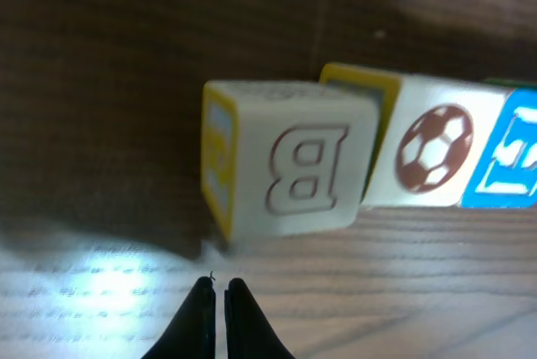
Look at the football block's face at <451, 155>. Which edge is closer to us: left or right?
left
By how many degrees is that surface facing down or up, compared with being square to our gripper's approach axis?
up by 3 degrees
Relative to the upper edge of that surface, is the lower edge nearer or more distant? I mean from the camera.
more distant
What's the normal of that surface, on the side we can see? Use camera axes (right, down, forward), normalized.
x=0.39, y=0.38, z=-0.84
